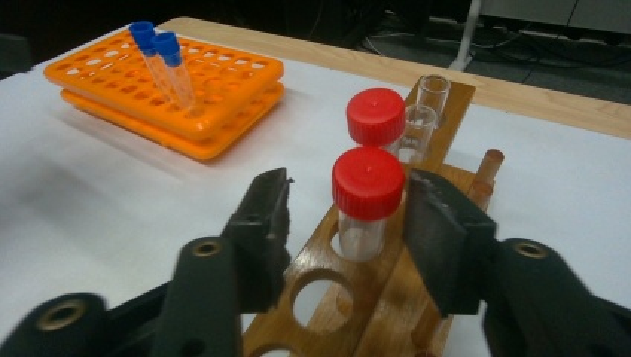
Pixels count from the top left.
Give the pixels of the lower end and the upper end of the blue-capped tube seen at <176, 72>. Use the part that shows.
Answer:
<190, 107> and <162, 33>
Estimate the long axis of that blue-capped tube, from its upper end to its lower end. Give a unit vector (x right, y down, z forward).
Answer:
[0.00, 0.64, 0.77]
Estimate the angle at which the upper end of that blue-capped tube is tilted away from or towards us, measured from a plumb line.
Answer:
towards us by 5 degrees
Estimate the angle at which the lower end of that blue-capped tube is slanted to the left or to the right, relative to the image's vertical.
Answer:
to the right by 20 degrees
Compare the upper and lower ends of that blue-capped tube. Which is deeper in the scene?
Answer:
the lower end
